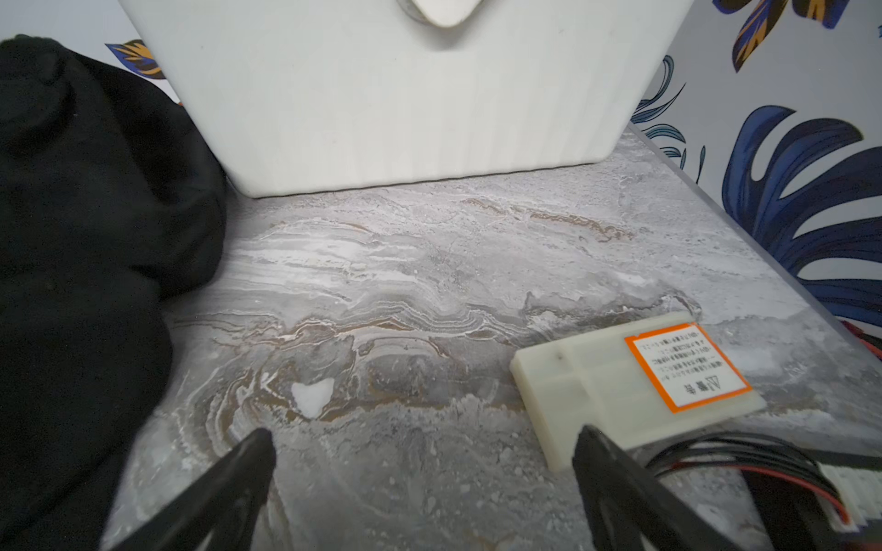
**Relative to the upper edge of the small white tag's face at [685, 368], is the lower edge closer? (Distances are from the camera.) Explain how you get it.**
Normal (right, down, forward): (0.02, -0.64, -0.77)
Result: yes

